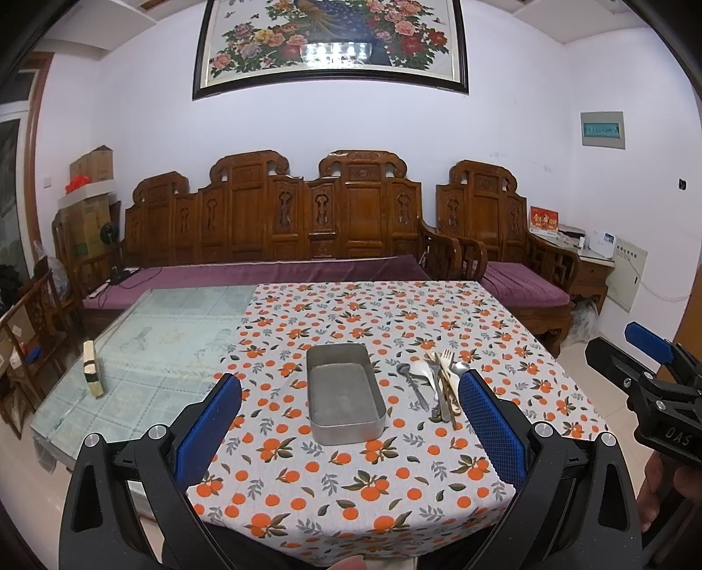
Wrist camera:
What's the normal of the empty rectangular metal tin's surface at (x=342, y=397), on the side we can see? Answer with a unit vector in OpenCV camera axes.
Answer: x=0.01, y=-0.91, z=-0.42
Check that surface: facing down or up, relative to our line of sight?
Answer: up
